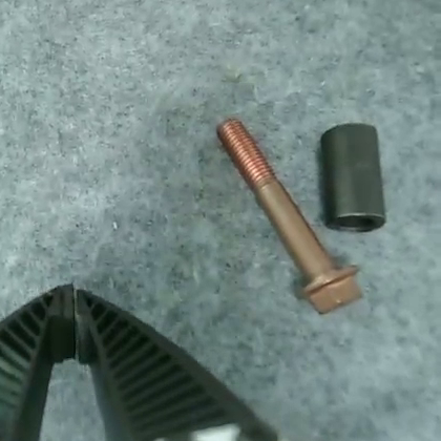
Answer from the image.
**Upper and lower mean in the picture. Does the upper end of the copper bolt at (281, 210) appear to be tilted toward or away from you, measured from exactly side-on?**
away from me

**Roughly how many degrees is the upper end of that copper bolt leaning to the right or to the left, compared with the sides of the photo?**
to the left by 32°

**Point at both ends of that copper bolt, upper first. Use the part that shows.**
(226, 120) and (342, 306)

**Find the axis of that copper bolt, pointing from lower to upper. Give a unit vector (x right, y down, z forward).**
x=-0.45, y=-0.84, z=0.32

